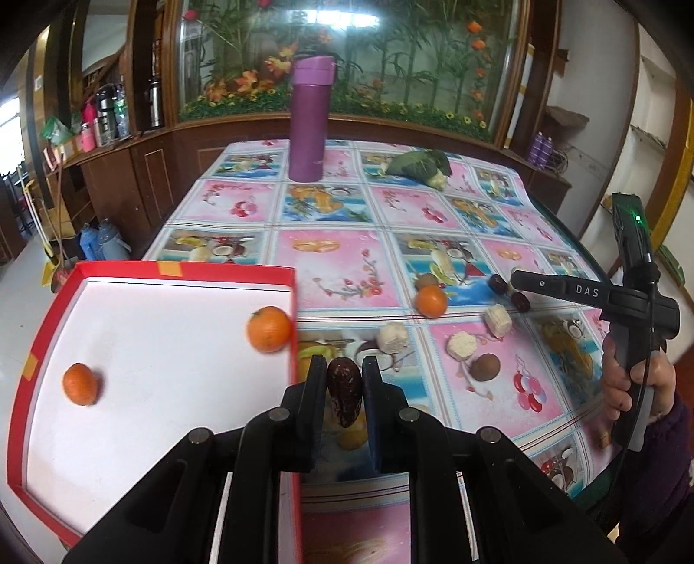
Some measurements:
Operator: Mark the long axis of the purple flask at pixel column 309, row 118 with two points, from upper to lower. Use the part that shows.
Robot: column 318, row 55 and column 304, row 182
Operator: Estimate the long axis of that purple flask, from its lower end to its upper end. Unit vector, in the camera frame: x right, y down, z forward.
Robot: [0.15, -0.70, -0.70]
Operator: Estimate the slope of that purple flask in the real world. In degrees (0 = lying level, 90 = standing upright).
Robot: 88°.
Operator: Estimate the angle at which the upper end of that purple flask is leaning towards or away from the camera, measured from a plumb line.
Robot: Towards the camera by 1°.
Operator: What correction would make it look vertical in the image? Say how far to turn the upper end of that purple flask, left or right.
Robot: Turn it left by 6°.
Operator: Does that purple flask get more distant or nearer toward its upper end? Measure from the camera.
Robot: Nearer.
